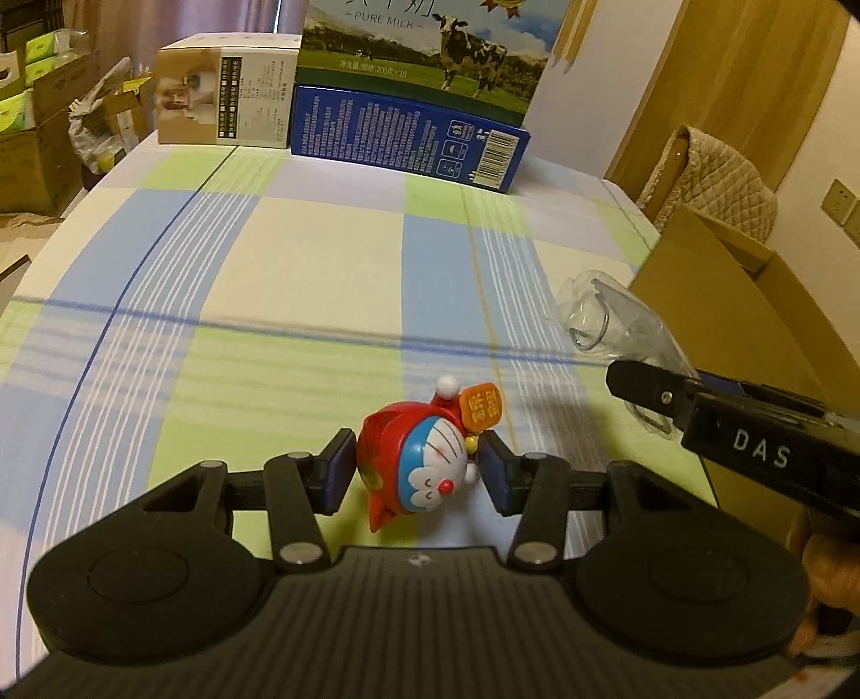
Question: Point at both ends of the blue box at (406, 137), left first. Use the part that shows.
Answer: (290, 119) and (521, 166)

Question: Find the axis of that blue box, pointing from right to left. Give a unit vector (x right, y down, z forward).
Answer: [-0.96, -0.13, -0.24]

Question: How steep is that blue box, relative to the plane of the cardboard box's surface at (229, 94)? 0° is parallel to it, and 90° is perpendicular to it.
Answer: 4 degrees

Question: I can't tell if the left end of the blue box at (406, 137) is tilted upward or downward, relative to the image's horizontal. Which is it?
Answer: upward

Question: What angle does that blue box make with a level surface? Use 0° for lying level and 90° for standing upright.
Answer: 0 degrees

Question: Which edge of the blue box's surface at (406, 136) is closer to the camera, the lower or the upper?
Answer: the upper edge

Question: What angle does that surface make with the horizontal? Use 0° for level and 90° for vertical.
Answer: 89 degrees

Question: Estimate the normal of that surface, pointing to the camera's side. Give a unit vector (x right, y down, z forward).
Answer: [0.06, 0.76, -0.65]

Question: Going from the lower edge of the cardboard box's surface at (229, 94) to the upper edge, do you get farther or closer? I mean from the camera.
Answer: closer

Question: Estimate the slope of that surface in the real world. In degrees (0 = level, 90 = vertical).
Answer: 89 degrees

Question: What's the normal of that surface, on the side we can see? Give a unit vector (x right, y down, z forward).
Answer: [0.12, 0.77, -0.63]

